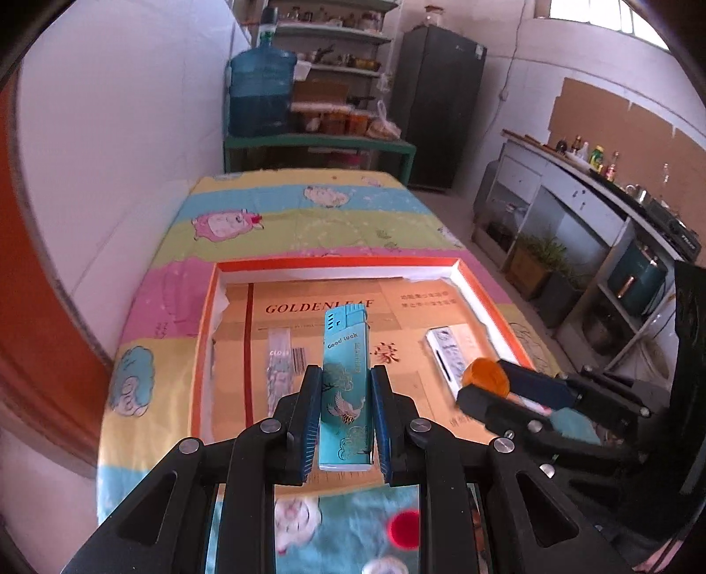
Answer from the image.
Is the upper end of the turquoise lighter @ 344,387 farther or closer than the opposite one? Farther.
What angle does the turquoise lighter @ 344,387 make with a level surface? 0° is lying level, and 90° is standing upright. 10°.
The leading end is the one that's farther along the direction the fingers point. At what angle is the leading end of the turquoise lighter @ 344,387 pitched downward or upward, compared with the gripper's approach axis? Up by 39°.
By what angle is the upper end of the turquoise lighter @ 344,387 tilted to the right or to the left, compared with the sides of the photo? 0°.
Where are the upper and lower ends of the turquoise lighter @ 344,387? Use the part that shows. 344,303 and 345,471
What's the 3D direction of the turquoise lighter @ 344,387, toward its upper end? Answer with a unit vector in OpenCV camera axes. [-0.02, -0.78, 0.63]
